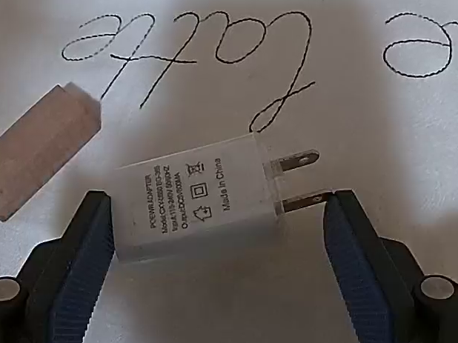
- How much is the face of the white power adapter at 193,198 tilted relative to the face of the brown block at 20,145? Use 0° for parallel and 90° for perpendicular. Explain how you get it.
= Normal (right, down, forward): x=-0.20, y=-0.43, z=-0.88
Other normal: x=-0.23, y=-0.50, z=-0.84
Result: 5°
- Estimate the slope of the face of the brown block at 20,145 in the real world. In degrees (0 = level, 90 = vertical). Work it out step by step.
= Normal (right, down, forward): x=-0.23, y=-0.50, z=-0.84
Up: x=-0.27, y=-0.47, z=-0.84
Result: 3°
